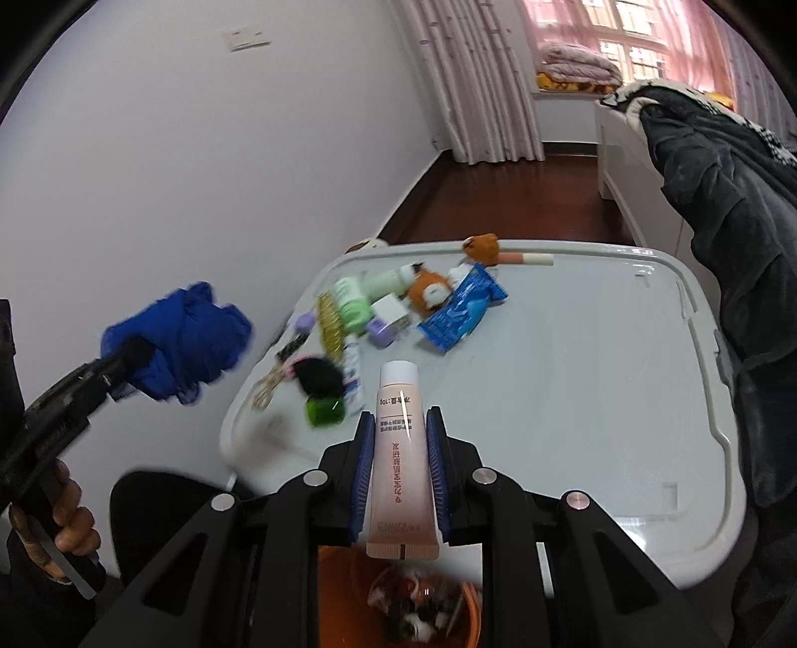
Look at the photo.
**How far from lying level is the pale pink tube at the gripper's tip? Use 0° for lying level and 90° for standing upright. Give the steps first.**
Ends: lower <404, 559>; upper <398, 360>
Axis, upper to lower (right, down, forward): [0.02, 0.64, -0.77]
Up: [-0.32, -0.67, -0.67]
Result: 5°

